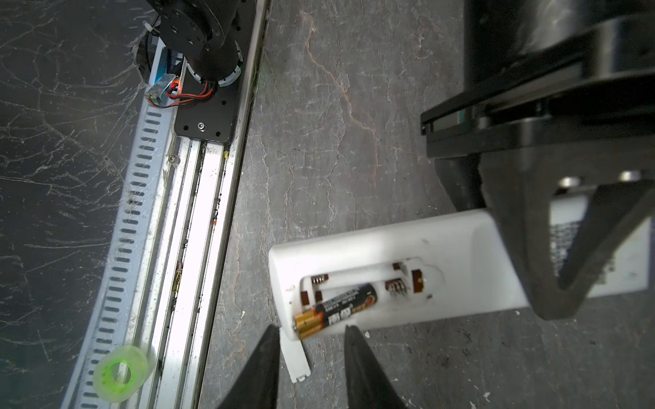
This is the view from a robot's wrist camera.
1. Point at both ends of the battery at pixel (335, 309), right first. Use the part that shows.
(375, 290) and (295, 329)
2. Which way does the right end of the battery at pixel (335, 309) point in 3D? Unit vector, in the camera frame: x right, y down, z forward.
x=0.91, y=-0.32, z=0.25
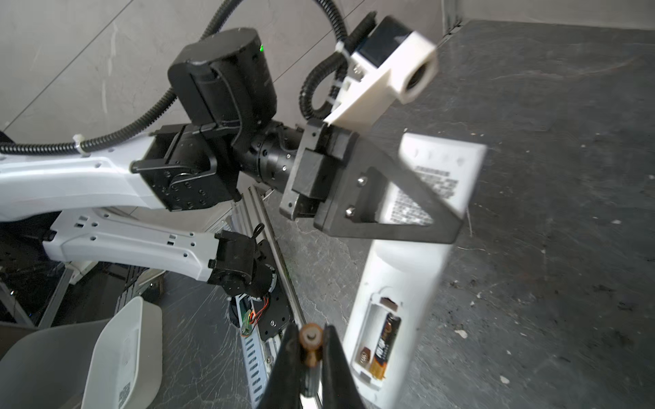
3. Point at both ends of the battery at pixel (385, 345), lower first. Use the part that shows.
(374, 377) and (395, 315)
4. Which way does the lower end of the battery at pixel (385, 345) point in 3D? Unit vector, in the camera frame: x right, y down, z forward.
x=-0.26, y=0.96, z=0.13
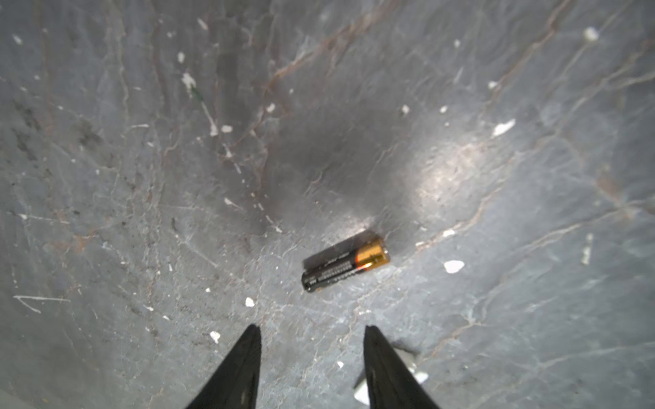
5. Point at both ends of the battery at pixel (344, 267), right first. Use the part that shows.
(387, 249) and (302, 284)
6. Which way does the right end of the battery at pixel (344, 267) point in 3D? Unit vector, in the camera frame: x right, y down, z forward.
x=0.80, y=-0.44, z=-0.40
